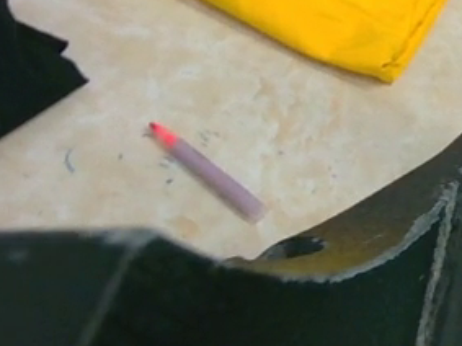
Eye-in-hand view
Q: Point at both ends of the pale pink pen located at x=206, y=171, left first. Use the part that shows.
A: x=148, y=123 and x=261, y=216
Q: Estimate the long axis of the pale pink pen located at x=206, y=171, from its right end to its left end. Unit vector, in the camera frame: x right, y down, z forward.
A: x=-0.68, y=-0.63, z=0.38
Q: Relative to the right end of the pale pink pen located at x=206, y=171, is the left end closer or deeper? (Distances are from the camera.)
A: deeper
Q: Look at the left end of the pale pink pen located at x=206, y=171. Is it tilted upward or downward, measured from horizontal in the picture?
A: up
